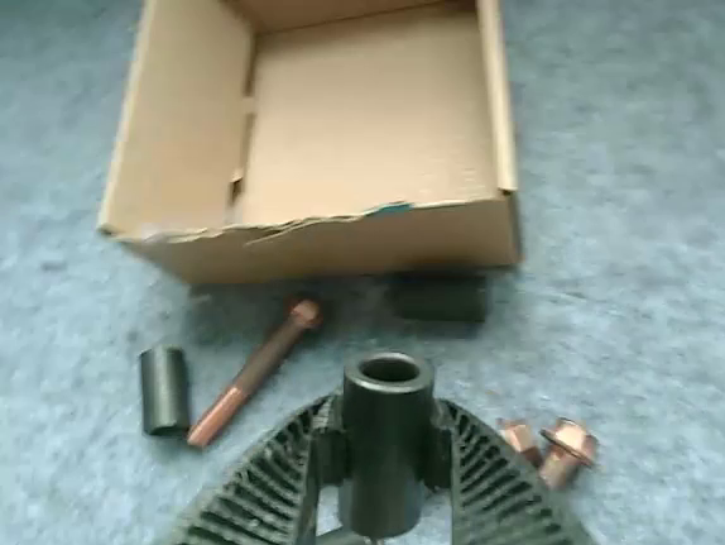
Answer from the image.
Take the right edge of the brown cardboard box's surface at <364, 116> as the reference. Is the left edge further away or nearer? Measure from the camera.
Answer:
Further away
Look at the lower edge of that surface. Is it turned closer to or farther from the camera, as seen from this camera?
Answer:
Closer to the camera
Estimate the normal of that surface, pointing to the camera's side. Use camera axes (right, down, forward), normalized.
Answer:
(-0.29, -0.41, -0.86)
